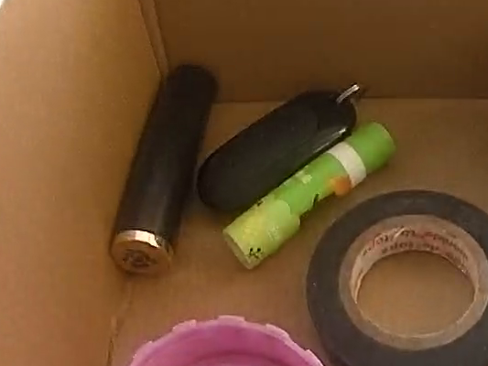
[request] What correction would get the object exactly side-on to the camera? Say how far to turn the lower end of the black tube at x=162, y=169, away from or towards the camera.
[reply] Turn it away from the camera by 37°.
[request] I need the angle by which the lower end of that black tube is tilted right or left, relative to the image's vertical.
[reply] Left by 16°.
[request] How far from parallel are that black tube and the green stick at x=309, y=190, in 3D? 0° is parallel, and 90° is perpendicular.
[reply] 44°.
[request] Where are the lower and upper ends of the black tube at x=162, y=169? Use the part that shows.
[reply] x=135, y=276 and x=196, y=64
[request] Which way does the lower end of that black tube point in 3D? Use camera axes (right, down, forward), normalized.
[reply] x=-0.16, y=0.79, z=-0.59
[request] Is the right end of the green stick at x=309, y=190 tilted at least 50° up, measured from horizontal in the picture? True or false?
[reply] False.
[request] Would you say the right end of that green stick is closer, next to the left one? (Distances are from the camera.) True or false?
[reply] False.
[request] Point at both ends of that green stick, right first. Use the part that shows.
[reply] x=388, y=130 and x=233, y=253
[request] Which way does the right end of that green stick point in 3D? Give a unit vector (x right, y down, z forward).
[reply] x=0.78, y=-0.58, z=0.23
